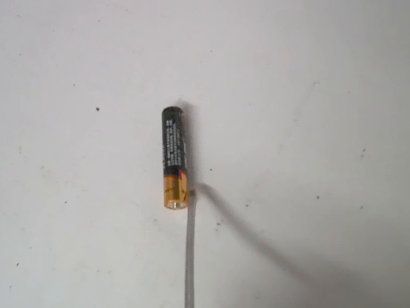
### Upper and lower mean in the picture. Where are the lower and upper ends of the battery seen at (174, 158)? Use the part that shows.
(177, 209) and (171, 106)

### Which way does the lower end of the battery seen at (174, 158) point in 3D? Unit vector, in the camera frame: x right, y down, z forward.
(0.09, 0.85, -0.51)

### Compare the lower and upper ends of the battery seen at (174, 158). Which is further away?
The upper end

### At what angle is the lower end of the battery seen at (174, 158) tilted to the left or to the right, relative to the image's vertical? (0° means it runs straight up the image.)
To the right by 3°

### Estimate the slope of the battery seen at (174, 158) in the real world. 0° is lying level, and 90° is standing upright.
2°

